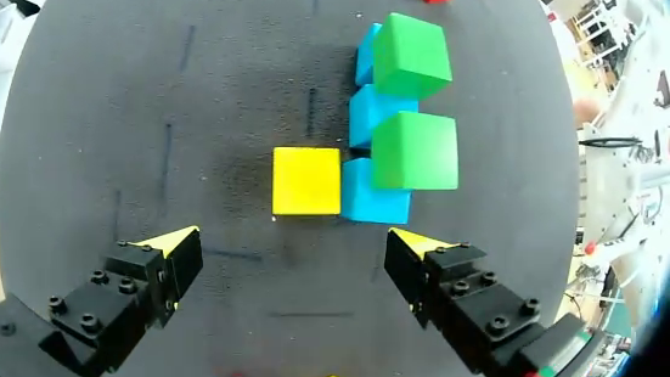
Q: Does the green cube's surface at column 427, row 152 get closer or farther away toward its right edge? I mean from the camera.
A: Farther away.
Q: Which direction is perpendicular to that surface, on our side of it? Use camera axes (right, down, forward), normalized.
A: (0.24, -0.02, -0.97)
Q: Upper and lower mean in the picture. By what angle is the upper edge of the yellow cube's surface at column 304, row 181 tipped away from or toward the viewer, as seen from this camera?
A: Away by 1 deg.
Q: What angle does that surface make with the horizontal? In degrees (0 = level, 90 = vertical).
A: 1 deg.
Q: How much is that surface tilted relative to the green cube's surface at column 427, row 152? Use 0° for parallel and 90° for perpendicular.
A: 2 deg.
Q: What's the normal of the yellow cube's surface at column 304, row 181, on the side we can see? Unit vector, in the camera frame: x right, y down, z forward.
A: (0.23, 0.00, -0.97)
